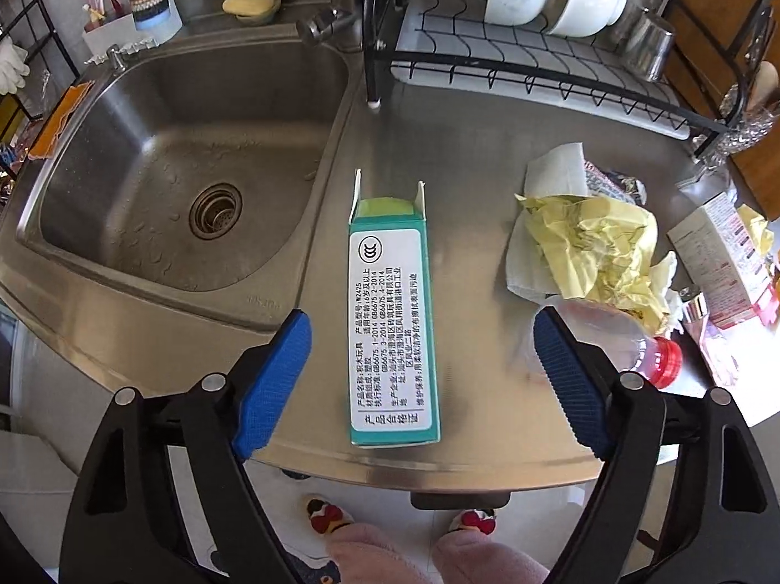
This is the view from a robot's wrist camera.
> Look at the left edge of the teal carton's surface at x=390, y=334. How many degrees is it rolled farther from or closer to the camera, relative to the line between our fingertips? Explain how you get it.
Normal (right, down, forward): [-0.07, -0.25, -0.97]
Line between the fingertips: [1.00, 0.01, -0.09]
Result: 1° closer
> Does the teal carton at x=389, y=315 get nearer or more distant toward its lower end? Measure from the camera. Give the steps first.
Ends: lower x=397, y=447; upper x=386, y=183
Axis, upper to lower (right, down, forward): [0.03, 0.97, -0.26]
Result: Nearer
